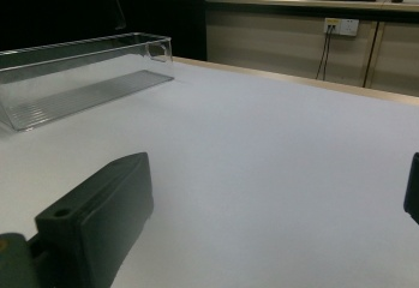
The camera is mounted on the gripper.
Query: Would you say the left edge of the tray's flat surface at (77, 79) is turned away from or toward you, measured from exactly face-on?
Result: toward
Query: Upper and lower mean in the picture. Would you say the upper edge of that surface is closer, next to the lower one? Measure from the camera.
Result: yes
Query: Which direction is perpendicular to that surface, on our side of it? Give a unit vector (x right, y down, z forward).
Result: (0.74, 0.33, -0.58)
